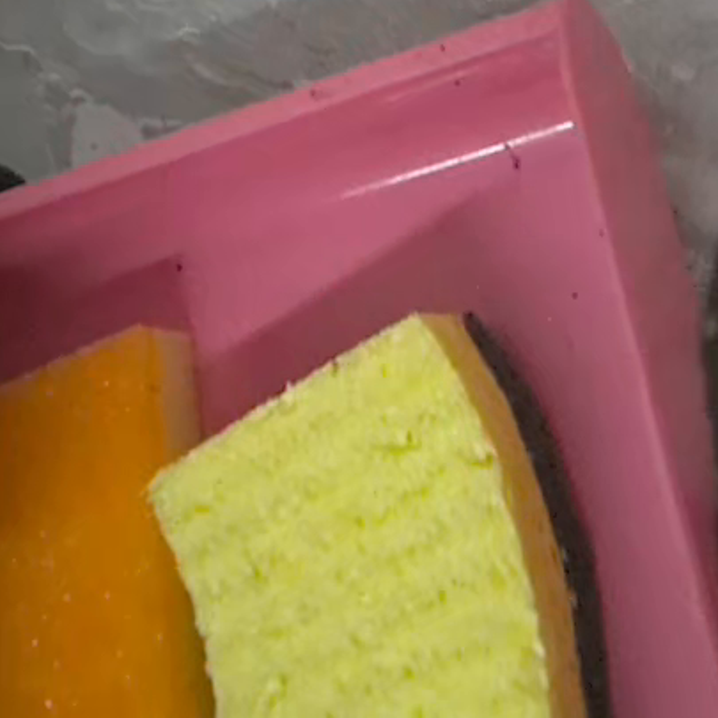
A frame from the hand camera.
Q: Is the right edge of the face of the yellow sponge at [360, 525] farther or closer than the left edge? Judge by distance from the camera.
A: closer
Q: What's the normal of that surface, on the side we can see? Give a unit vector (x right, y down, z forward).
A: x=-0.47, y=-0.05, z=-0.88
